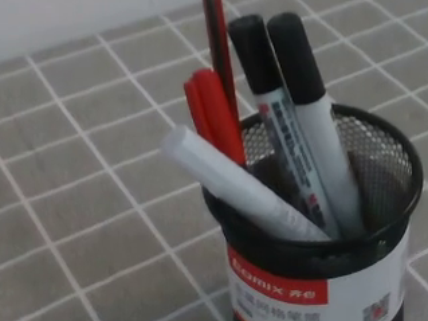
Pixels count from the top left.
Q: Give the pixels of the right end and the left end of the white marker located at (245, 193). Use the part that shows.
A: (320, 249) and (167, 135)
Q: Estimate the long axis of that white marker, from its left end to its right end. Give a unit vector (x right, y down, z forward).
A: (0.69, 0.53, 0.49)
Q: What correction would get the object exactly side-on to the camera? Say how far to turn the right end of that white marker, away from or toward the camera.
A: Turn it 33° toward the camera.
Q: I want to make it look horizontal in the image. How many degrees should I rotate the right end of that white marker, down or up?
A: Turn it 37° up.
